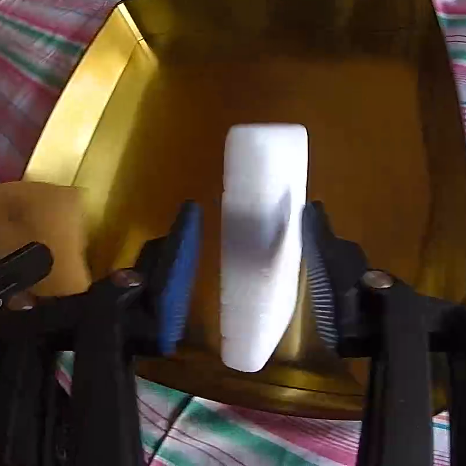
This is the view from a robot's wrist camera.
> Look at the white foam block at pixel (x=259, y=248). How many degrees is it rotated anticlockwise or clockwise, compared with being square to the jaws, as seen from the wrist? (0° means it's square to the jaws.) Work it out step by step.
Ends: upper (x=269, y=122); lower (x=247, y=372)
Axis, lower to upper (right, down, forward): (0.07, -0.97, -0.25)
Fingers: (0.04, -0.55, 0.83)
Result: clockwise by 4°
